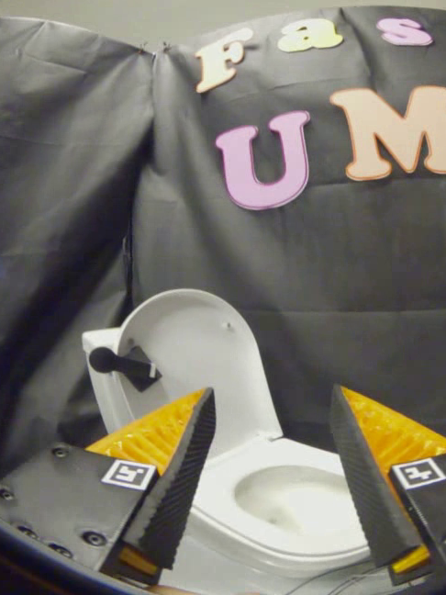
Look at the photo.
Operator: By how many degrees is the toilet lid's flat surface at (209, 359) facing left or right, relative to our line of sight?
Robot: Right by 39°
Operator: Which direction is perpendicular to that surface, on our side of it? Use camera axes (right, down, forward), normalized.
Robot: x=0.66, y=-0.13, z=-0.74
